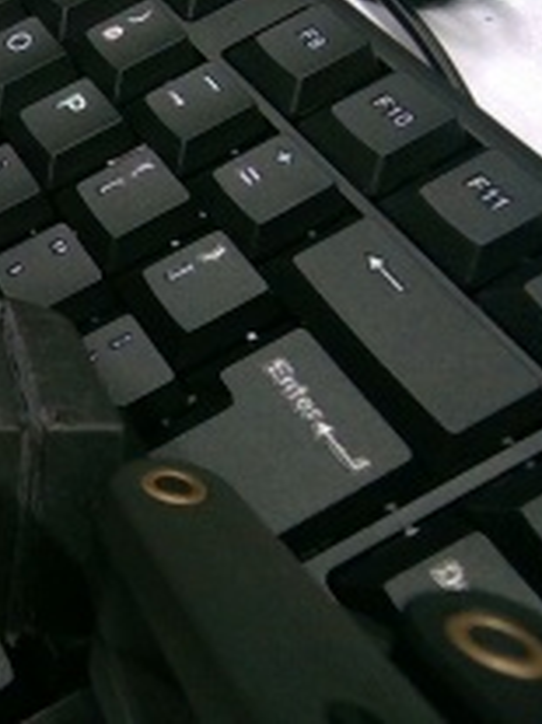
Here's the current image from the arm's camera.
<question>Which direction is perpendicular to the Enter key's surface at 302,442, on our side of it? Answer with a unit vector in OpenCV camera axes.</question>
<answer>(0.18, -0.39, -0.90)</answer>
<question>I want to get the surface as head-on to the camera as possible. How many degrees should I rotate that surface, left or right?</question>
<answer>Turn it 13° left</answer>
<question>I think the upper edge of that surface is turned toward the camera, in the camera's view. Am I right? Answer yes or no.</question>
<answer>No</answer>
